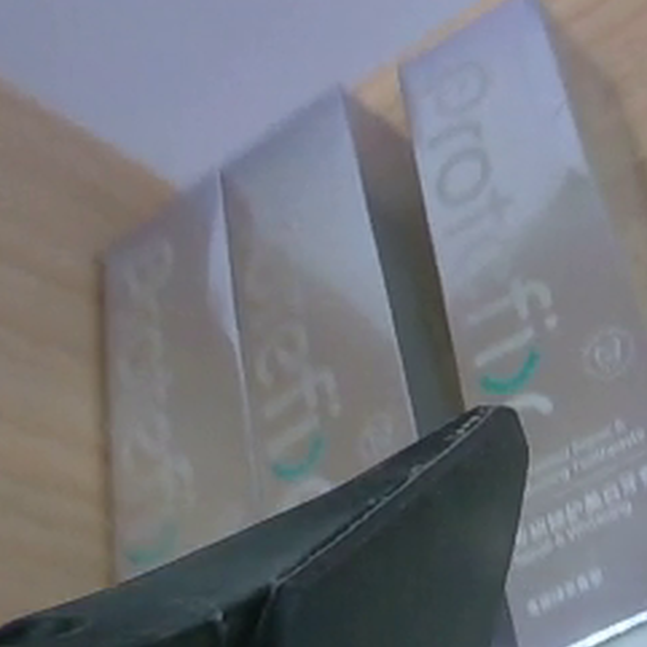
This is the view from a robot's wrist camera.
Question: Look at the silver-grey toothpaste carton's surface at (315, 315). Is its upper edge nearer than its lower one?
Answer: Nope

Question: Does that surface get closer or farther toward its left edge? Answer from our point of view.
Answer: Farther

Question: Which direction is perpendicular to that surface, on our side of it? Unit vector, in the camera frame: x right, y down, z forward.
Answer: [-0.65, -0.42, -0.63]

